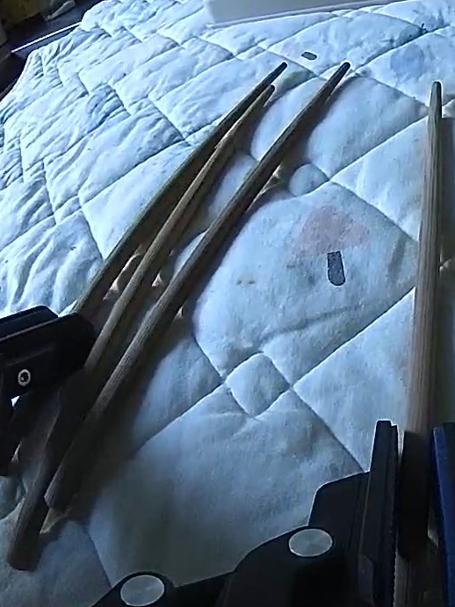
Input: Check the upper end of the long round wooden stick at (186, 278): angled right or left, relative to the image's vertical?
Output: right
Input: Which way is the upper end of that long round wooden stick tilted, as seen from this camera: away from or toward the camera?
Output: away from the camera
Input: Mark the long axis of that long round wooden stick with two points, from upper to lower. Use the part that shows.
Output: (351, 65) and (50, 507)
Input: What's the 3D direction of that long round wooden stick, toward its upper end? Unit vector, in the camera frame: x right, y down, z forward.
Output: (0.48, -0.76, 0.45)
